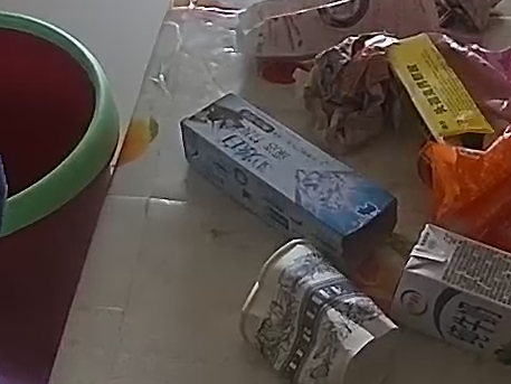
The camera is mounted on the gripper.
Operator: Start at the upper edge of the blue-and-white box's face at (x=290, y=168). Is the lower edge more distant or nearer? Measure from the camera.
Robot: nearer
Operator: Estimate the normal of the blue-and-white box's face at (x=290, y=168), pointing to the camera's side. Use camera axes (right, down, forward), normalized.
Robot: [-0.01, -0.67, -0.74]
